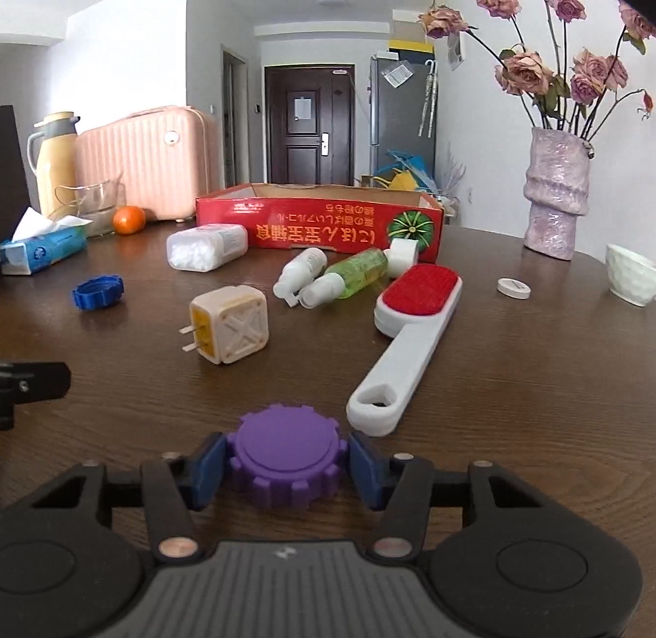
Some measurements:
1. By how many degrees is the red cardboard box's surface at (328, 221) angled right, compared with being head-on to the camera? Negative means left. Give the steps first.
Normal (right, down, forward): [-0.14, 0.47, -0.87]
Result: -8
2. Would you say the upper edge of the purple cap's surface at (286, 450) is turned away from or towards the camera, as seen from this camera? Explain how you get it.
Normal (right, down, forward): [0.05, -0.88, -0.47]
Result: away
